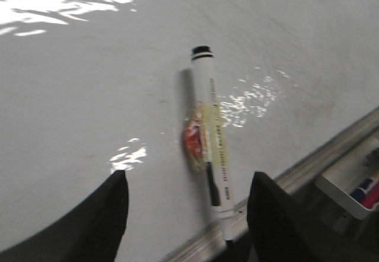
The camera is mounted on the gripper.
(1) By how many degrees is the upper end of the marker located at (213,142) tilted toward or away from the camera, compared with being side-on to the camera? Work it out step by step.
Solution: Ends: upper (199,46); lower (228,248)
Axis, lower to upper (right, down, forward): (-0.12, -0.98, 0.14)
Result: 6 degrees away from the camera.
